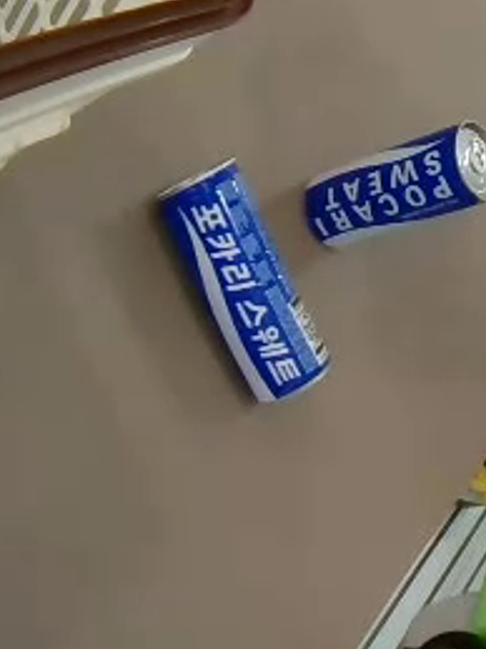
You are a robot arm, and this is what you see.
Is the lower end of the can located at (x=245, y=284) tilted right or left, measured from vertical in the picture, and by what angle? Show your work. Ends: lower (x=300, y=391); upper (x=196, y=175)
Result: Right by 26°.
